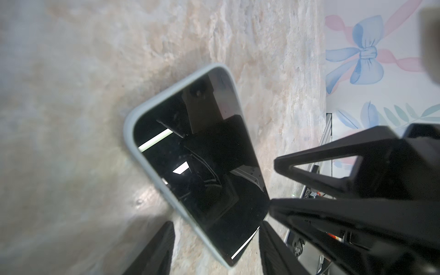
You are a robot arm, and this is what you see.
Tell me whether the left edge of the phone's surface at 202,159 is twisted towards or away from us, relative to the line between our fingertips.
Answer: towards
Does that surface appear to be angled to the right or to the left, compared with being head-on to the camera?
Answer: right
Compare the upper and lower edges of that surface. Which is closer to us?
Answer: upper
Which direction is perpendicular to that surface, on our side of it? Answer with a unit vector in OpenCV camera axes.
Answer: (0.69, 0.11, -0.72)
